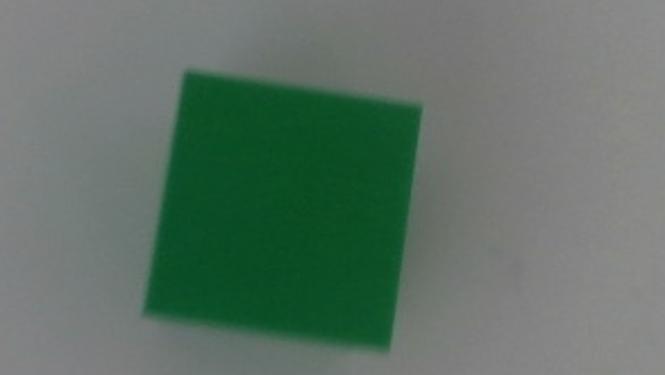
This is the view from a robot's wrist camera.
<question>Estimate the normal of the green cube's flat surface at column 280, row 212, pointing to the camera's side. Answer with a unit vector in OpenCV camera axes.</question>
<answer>(0.13, -0.10, -0.99)</answer>
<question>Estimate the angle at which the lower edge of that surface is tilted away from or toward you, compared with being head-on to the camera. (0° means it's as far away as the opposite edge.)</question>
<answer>5° toward</answer>
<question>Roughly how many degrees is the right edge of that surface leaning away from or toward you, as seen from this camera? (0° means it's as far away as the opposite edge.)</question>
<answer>5° away</answer>
